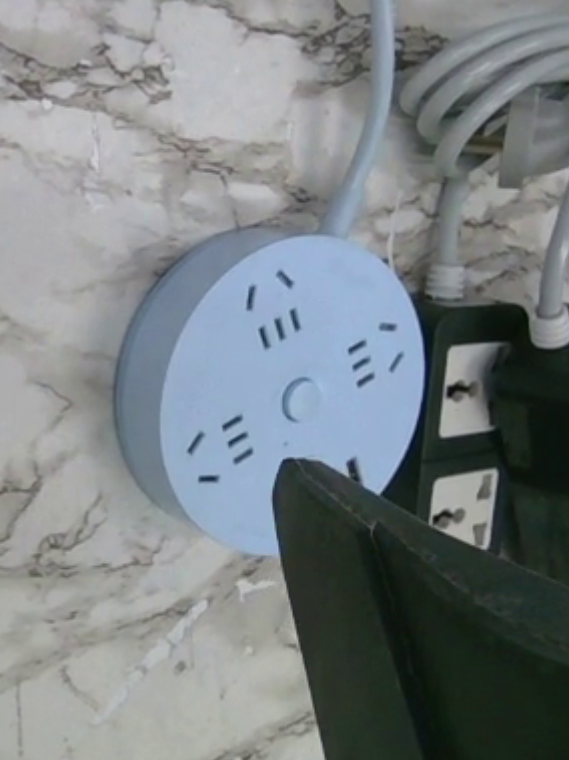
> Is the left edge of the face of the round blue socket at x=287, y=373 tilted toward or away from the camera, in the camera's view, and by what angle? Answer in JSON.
{"direction": "toward", "degrees": 39}
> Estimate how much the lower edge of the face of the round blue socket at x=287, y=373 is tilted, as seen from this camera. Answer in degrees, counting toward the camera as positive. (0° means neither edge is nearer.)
-15
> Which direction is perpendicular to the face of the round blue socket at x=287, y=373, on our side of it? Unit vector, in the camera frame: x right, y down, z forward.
x=0.61, y=0.21, z=-0.77
